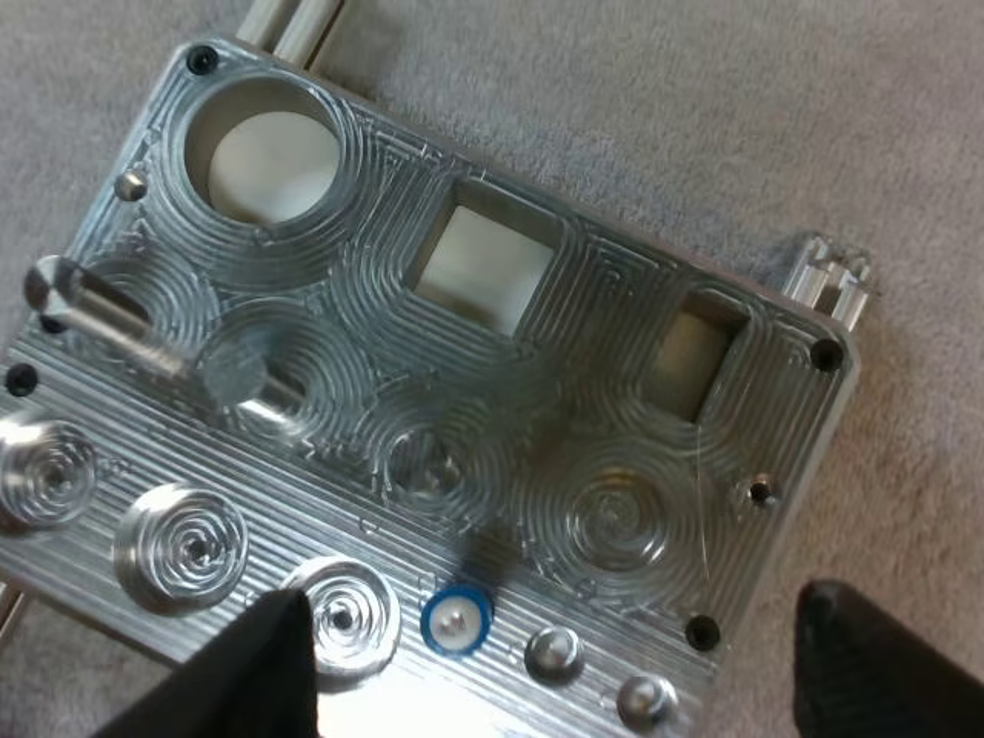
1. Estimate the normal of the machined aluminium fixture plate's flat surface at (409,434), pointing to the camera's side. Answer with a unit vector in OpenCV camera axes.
x=-0.01, y=-0.15, z=-0.99
